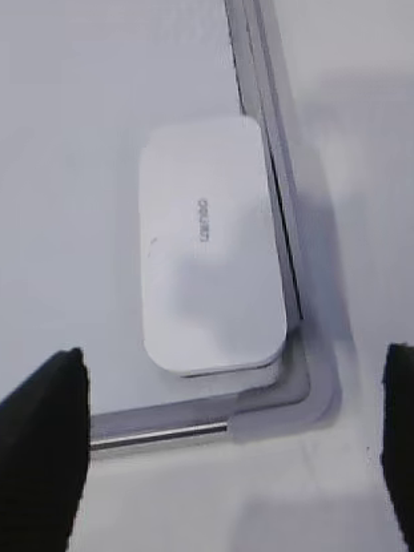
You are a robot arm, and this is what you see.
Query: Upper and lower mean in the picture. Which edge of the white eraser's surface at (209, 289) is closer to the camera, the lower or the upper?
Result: The lower edge.
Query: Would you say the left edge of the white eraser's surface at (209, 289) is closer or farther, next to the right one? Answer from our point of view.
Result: Farther.
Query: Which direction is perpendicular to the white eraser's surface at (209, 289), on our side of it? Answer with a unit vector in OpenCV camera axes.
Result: x=-0.14, y=-0.43, z=-0.89
